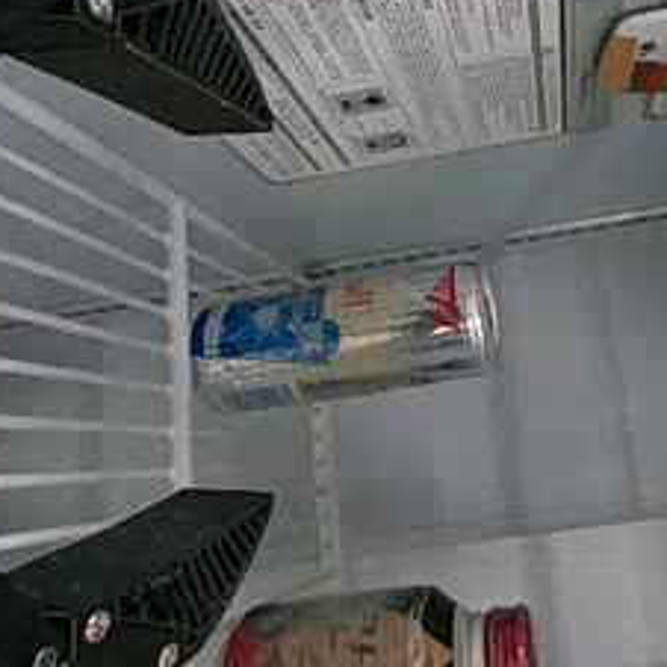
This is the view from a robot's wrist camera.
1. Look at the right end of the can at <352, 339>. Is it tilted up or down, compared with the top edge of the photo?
up
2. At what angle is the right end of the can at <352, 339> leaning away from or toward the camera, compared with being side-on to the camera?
17° toward the camera
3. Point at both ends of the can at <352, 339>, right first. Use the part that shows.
<496, 316> and <194, 365>
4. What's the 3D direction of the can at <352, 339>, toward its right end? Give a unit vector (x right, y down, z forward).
(0.94, -0.15, -0.31)
